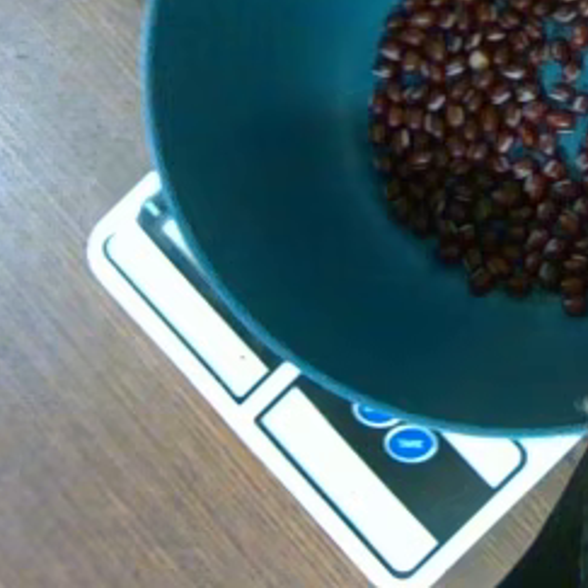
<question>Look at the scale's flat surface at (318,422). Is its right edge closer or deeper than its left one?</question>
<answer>closer</answer>
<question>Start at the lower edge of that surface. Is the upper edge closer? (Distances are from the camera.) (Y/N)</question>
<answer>Y</answer>
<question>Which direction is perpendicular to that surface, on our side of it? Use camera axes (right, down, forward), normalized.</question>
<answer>[-0.47, 0.10, -0.88]</answer>
